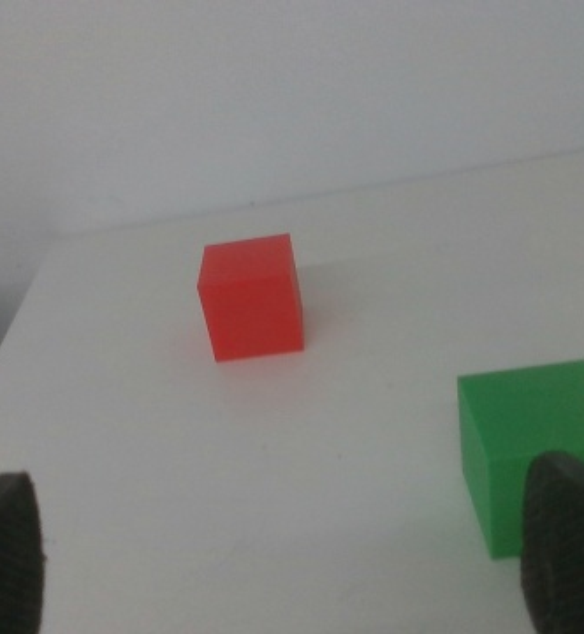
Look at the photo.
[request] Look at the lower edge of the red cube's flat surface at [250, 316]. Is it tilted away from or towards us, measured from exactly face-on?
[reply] Away
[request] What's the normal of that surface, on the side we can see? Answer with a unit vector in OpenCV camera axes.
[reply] [0.06, 0.63, -0.77]
